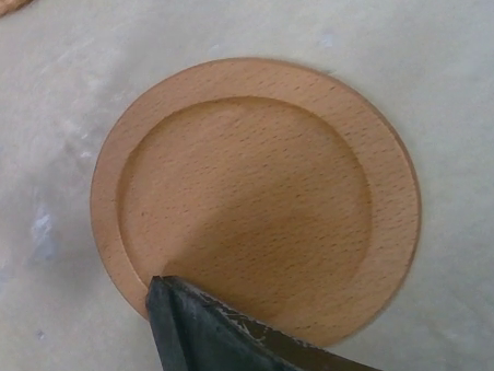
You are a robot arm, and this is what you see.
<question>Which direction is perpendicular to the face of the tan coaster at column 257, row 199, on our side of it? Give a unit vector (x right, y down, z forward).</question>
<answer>[-0.13, 0.14, -0.98]</answer>
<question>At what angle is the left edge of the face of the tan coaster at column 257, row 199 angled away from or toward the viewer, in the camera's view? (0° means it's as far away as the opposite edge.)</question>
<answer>7° away</answer>
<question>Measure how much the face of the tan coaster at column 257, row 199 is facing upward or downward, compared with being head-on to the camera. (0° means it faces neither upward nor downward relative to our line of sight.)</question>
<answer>10° down</answer>
